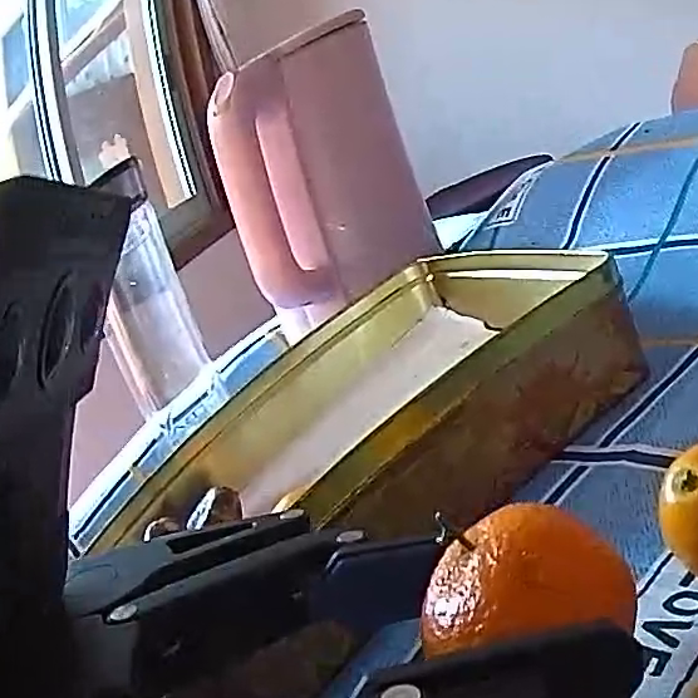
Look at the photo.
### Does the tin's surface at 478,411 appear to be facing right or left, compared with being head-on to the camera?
Right

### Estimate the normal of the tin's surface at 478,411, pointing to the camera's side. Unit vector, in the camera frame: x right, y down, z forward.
(0.35, 0.06, -0.93)

